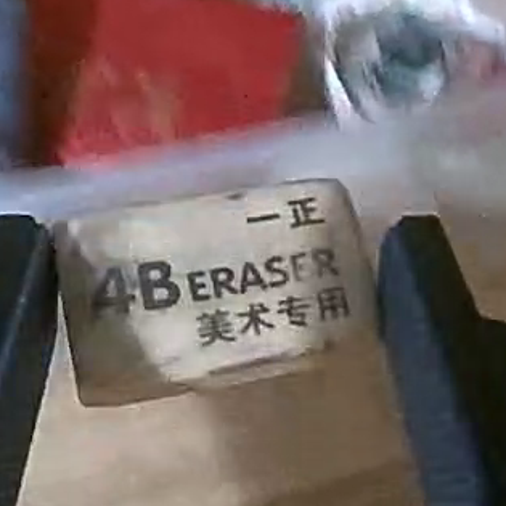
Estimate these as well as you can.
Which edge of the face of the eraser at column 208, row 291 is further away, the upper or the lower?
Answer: The upper edge.
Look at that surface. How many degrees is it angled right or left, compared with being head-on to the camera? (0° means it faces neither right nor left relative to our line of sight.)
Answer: Right by 7°.
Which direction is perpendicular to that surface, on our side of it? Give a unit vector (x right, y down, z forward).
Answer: [0.16, -0.34, -0.93]
